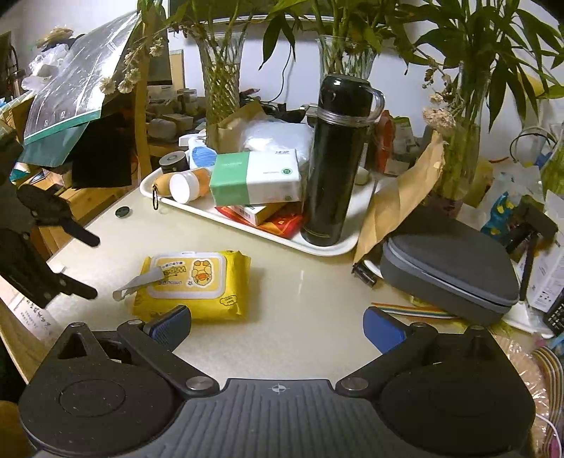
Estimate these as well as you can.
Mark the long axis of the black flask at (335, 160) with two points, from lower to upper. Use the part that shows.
(314, 244) and (354, 77)

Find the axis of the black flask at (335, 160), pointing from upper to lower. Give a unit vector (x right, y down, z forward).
(-0.10, 0.72, 0.68)

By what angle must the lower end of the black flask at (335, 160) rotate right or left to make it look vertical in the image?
turn it 13 degrees right

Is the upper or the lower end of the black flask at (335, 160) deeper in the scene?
the lower end

